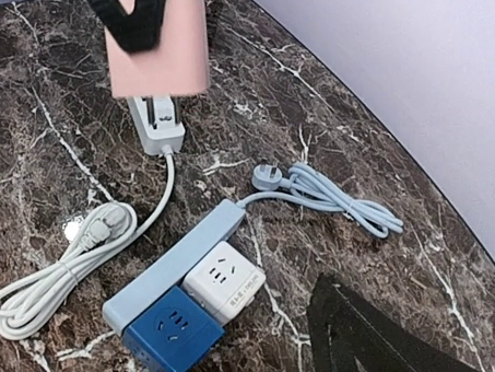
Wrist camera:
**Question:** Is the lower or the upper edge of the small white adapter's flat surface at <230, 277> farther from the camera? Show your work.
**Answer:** Normal (right, down, forward): (0.31, -0.58, -0.76)
Result: The upper edge

